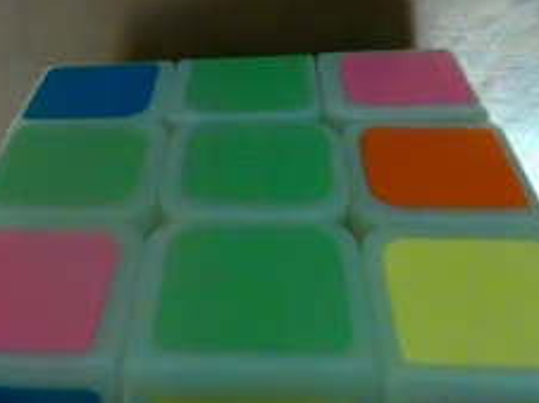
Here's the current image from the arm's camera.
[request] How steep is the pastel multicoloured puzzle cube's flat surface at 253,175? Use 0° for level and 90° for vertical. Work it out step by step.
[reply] Normal (right, down, forward): [-0.04, -0.79, -0.61]
Up: [0.00, 0.44, -0.90]
Result: 78 degrees.
